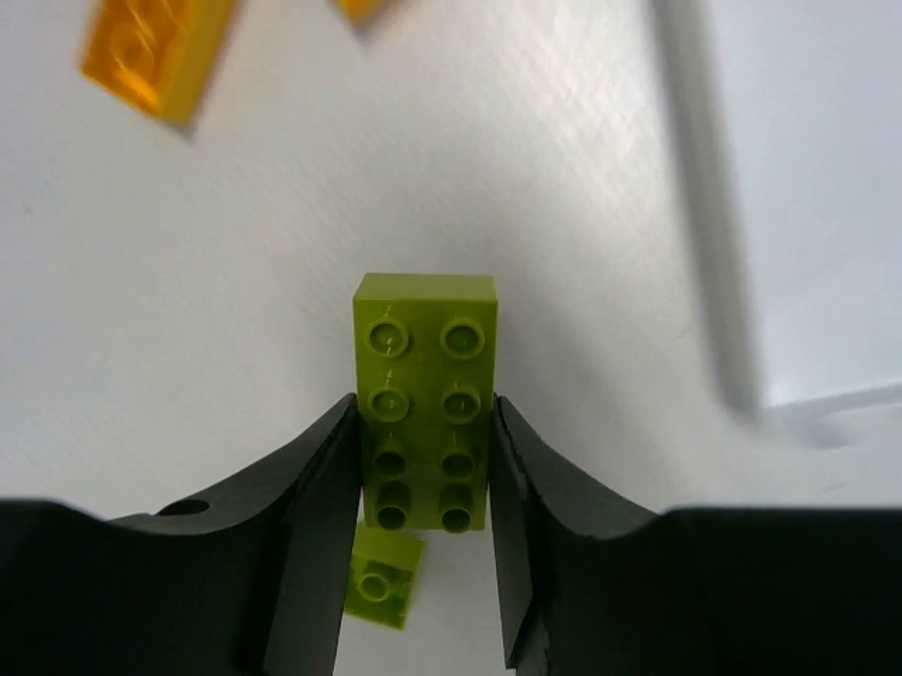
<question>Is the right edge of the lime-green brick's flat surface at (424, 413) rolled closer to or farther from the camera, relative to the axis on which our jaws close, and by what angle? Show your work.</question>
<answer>Normal (right, down, forward): (0.05, 0.38, -0.92)
Line between the fingertips: (1.00, 0.01, 0.00)
Result: farther by 3 deg</answer>
